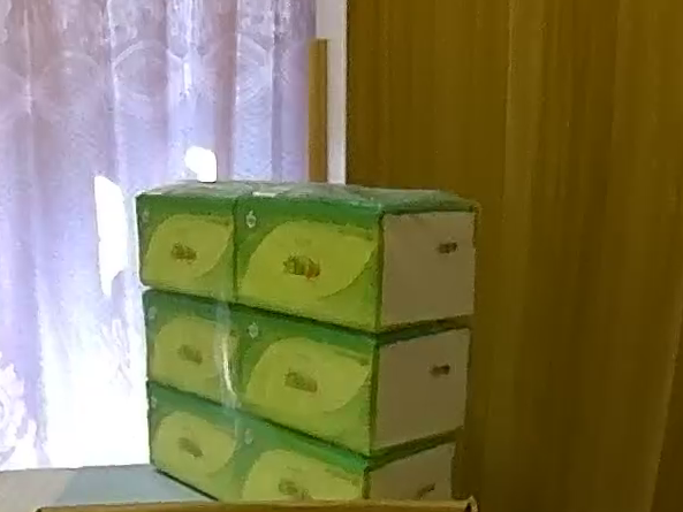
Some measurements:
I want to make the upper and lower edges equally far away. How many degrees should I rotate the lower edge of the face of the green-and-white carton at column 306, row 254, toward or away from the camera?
Turn it toward the camera by 6 deg
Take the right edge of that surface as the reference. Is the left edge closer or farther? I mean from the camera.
Farther
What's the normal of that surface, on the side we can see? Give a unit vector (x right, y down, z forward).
x=-0.70, y=0.06, z=-0.71
